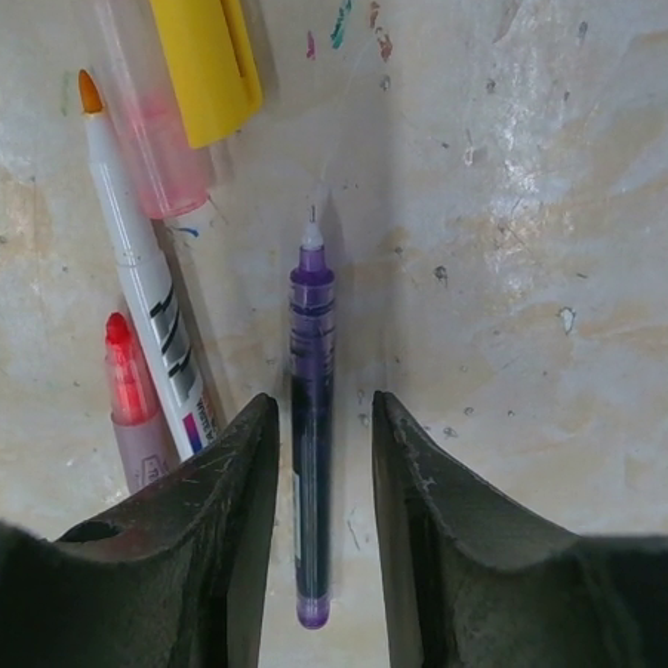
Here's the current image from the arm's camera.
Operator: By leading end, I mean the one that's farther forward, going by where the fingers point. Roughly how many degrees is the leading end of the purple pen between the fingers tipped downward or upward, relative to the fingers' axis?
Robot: Up by 69°
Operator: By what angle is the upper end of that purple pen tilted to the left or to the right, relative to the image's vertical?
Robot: 0°
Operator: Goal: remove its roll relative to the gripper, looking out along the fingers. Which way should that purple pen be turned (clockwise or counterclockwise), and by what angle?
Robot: Turn it CCW by 1°
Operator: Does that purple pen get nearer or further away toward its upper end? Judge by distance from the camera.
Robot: Nearer
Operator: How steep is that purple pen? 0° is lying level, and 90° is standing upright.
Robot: 0°
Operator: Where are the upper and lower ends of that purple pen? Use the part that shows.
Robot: (313, 208) and (312, 628)
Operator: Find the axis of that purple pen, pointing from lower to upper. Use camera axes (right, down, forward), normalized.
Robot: x=0.02, y=-0.87, z=-0.50
